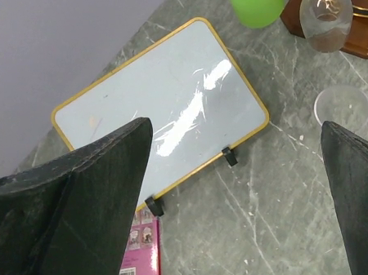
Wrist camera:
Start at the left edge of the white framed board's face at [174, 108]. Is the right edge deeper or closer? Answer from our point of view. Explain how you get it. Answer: Normal (right, down, forward): x=-0.11, y=0.17, z=-0.98
Result: Closer.
